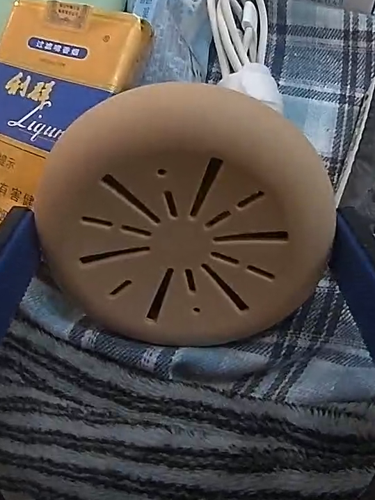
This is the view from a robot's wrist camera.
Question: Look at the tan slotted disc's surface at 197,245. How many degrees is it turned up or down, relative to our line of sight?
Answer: 32 deg down

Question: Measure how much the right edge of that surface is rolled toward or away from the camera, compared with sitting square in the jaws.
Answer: 5 deg toward the camera

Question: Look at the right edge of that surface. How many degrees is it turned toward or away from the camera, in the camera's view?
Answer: 3 deg toward the camera

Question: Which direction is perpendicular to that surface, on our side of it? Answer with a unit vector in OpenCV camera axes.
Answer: [-0.07, 0.54, -0.84]

